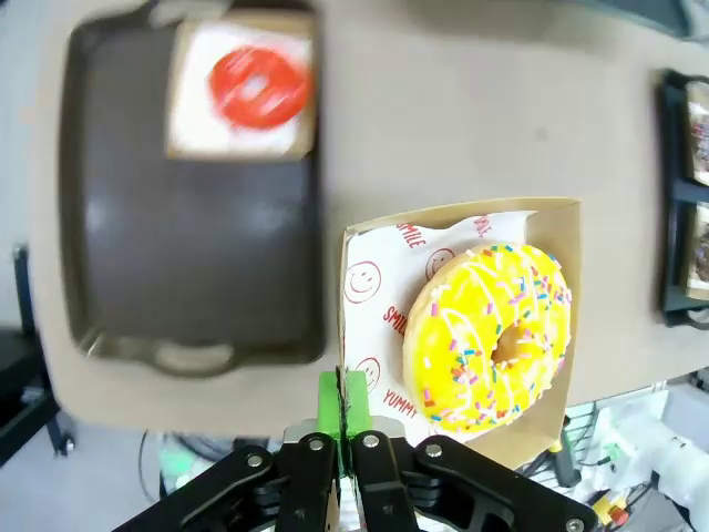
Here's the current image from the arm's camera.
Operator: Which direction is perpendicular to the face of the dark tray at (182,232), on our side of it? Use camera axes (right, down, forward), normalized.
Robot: x=0.13, y=0.14, z=-0.98
